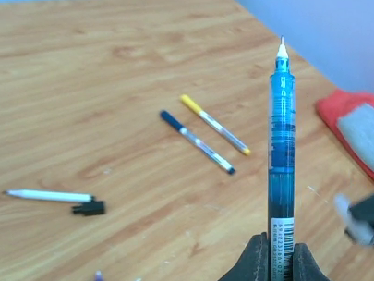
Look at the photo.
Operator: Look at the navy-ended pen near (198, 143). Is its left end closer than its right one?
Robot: no
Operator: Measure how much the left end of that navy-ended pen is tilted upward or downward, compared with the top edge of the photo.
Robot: 40° up
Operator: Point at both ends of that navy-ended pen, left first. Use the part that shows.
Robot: (160, 111) and (234, 172)
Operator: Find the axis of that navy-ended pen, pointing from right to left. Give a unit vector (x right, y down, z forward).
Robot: (-0.70, -0.59, 0.41)
